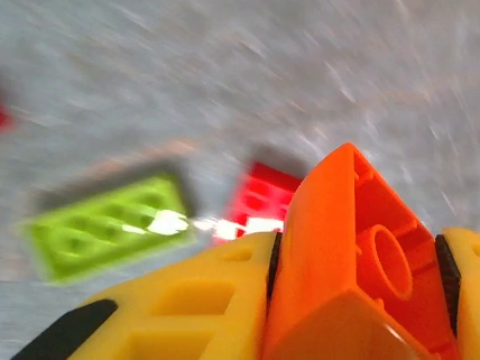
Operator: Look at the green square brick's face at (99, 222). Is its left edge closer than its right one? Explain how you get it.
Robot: Normal (right, down, forward): x=-0.11, y=0.35, z=-0.93
Result: No.
